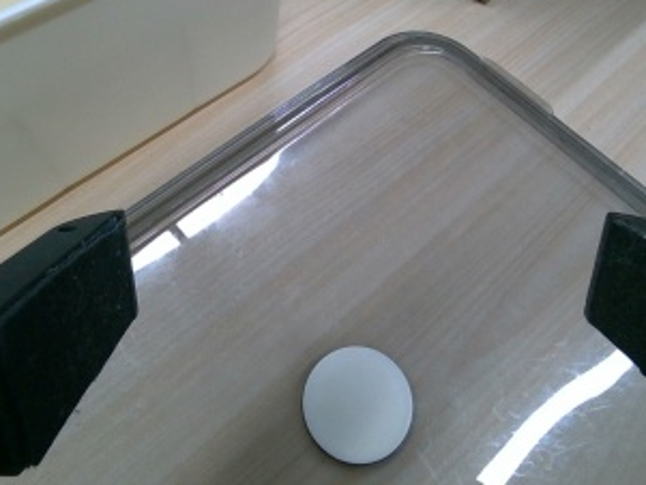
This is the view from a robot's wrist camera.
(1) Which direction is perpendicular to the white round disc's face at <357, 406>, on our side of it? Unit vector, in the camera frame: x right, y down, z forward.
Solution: x=0.10, y=-0.38, z=-0.92
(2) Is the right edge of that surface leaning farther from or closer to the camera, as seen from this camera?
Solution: farther
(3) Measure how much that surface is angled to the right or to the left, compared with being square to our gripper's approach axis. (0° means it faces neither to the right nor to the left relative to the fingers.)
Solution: 8 degrees right
